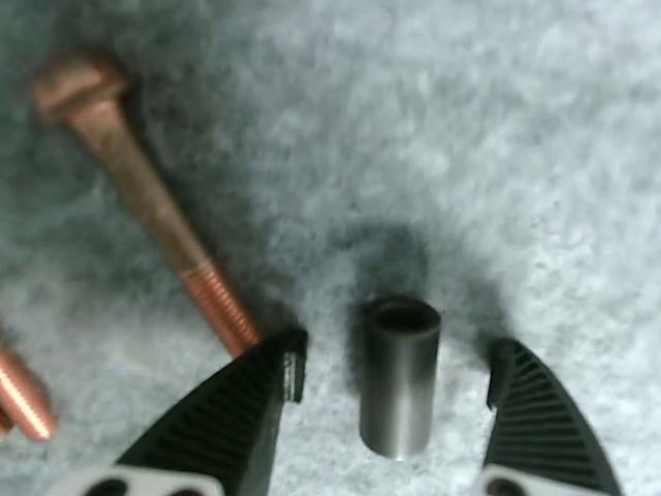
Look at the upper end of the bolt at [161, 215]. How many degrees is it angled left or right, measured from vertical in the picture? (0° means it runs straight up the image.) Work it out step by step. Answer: Ends: upper [60, 57]; lower [248, 348]
Result: left by 33°
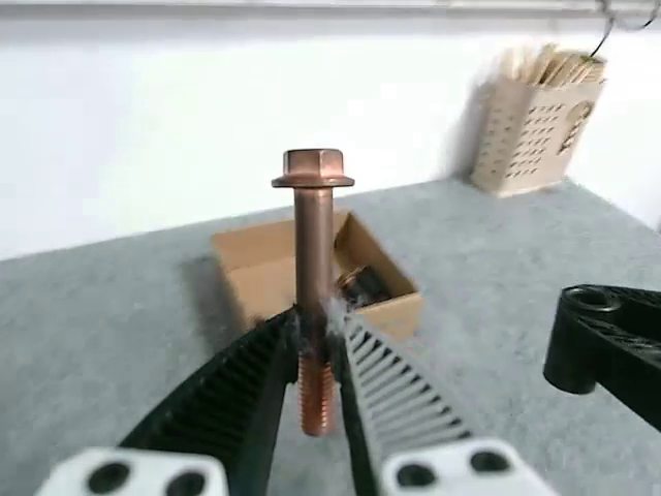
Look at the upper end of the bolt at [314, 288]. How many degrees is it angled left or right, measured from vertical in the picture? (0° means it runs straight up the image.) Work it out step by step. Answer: Ends: upper [312, 149]; lower [315, 435]
Result: left by 1°
